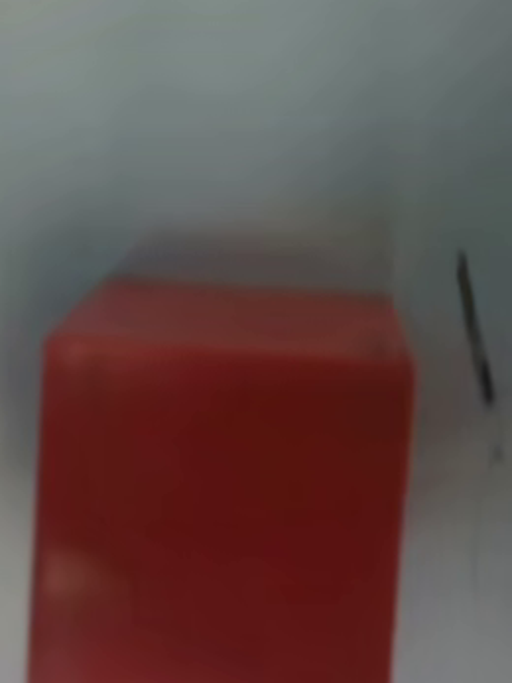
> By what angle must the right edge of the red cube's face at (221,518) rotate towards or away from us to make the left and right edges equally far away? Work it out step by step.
Normal (right, down, forward): x=-0.01, y=0.17, z=-0.99
Result: Turn it 2 degrees away from us
